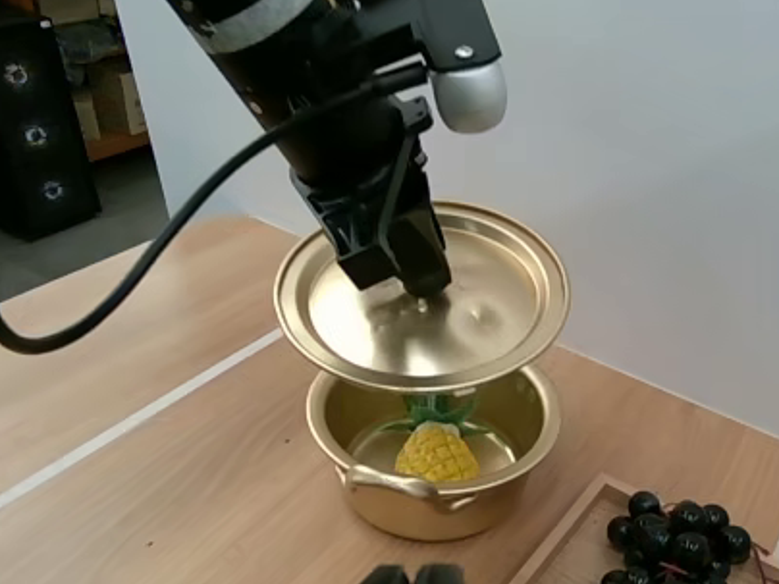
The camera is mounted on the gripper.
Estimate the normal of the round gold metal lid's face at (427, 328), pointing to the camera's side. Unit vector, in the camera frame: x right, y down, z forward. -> x=0.02, y=-0.70, z=-0.72
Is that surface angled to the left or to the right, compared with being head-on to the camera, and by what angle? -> 4° right.
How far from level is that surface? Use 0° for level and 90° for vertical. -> 16°.
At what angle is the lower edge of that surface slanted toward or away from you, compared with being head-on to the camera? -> 42° toward.
